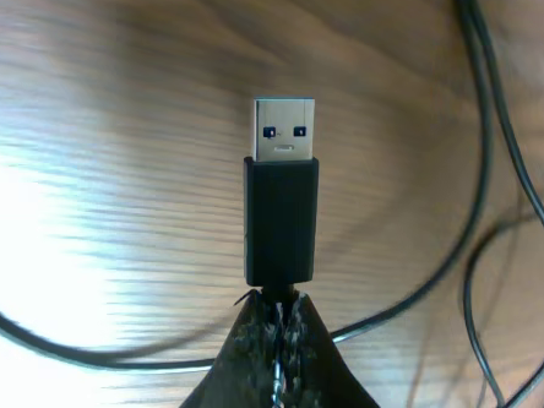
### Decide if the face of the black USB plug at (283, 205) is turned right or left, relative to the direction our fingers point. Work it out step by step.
Normal (right, down, forward): x=0.22, y=0.16, z=-0.96
Fingers: x=0.00, y=-0.46, z=0.89
Result: right

